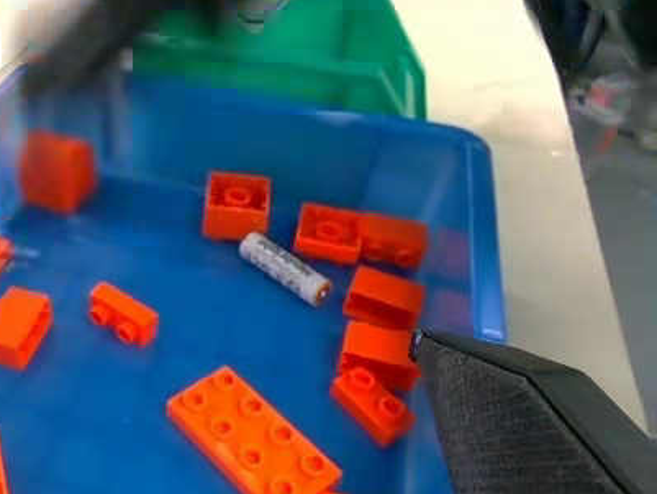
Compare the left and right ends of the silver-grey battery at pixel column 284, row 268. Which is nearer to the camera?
Right
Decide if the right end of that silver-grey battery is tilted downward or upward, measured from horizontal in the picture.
Down
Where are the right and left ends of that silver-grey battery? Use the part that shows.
column 325, row 298 and column 243, row 239
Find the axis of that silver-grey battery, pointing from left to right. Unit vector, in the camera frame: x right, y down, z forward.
(0.76, 0.53, -0.37)
